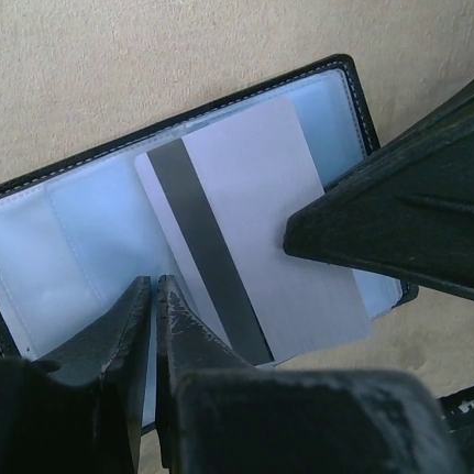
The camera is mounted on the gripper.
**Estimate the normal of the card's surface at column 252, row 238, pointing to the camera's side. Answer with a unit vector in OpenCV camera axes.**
x=0.27, y=0.15, z=-0.95

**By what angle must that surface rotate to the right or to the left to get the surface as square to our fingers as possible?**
turn it 9 degrees to the left

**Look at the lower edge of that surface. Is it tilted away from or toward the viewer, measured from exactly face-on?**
away from the viewer

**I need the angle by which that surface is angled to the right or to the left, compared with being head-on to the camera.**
18 degrees to the right

